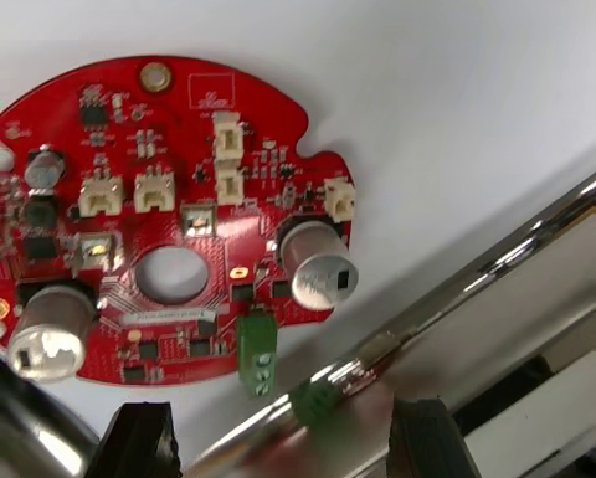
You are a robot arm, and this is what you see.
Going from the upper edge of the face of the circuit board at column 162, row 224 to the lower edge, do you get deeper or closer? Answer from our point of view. deeper
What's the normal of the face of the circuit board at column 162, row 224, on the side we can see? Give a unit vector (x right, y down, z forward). [0.23, 0.51, -0.83]
